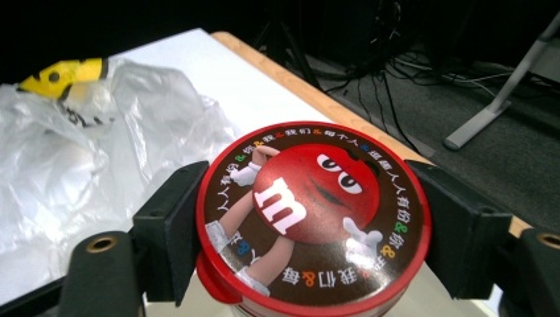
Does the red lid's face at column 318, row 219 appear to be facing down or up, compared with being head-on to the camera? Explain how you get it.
Normal (right, down, forward): (-0.01, -0.66, -0.75)
Result: Up.
